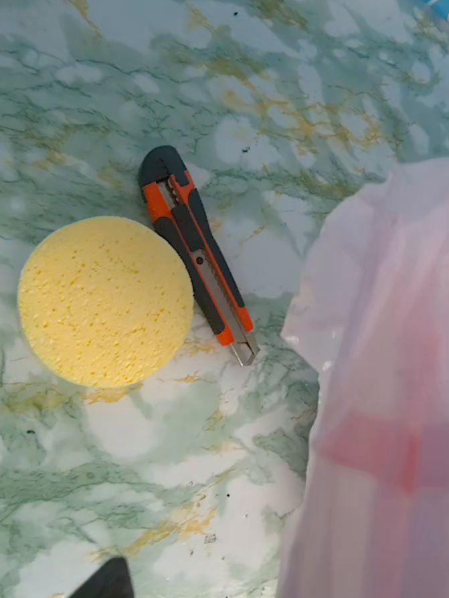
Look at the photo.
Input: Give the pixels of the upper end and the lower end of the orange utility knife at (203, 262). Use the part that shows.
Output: (151, 150) and (250, 363)
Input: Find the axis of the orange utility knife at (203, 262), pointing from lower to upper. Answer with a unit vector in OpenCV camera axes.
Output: x=-0.44, y=-0.89, z=-0.10
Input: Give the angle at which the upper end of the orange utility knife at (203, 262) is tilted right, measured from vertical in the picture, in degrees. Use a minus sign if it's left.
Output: -25
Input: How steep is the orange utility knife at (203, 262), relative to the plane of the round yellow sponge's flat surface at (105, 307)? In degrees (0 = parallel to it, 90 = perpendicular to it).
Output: 4°.
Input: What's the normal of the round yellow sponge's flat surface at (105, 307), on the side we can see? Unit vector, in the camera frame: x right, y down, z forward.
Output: x=0.35, y=-0.15, z=-0.93
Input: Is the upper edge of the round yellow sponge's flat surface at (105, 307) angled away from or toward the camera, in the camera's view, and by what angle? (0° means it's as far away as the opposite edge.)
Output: 8° away.
